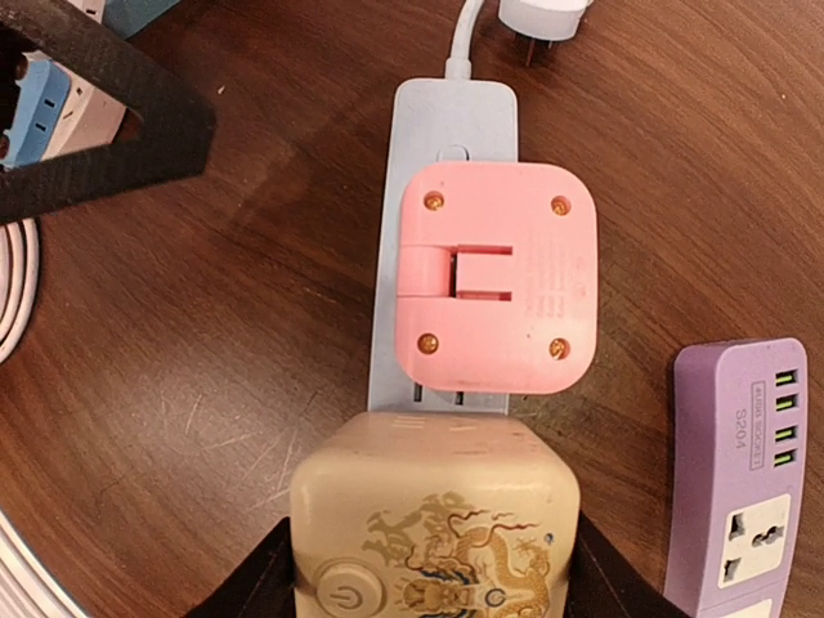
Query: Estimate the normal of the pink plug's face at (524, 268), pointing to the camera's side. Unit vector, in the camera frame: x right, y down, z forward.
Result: (-0.12, -0.07, -0.99)
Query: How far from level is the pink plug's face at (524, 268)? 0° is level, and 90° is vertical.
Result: 3°.
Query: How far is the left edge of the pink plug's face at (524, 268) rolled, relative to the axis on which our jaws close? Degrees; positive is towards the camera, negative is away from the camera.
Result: -6
